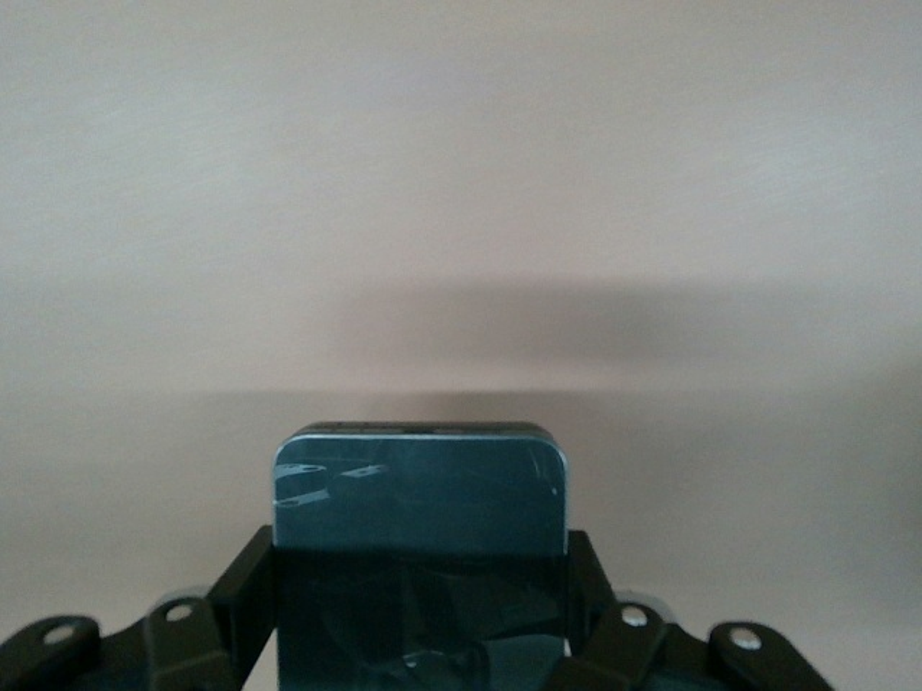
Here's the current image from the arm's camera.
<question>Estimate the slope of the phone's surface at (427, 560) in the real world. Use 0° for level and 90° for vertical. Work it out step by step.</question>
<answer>Normal (right, down, forward): [-0.04, 0.05, -1.00]
Up: [0.03, 0.18, -0.98]
Result: 8°.</answer>
